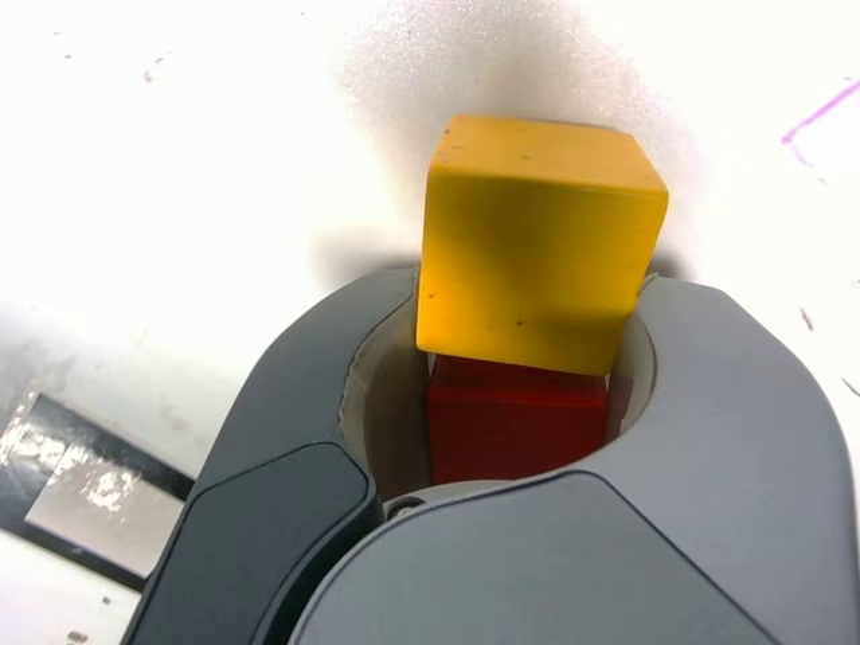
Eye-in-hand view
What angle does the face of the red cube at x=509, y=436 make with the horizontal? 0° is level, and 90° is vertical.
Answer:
2°
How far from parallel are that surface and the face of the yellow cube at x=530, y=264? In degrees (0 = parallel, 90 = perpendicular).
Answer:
2°
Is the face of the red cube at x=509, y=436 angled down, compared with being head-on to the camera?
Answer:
yes
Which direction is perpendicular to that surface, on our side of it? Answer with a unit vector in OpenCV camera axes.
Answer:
x=-0.11, y=0.51, z=-0.85
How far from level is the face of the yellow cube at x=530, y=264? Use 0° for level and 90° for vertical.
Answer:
4°
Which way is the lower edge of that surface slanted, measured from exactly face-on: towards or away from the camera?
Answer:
away
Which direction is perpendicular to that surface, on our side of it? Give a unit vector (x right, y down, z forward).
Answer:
x=-0.14, y=0.49, z=-0.86
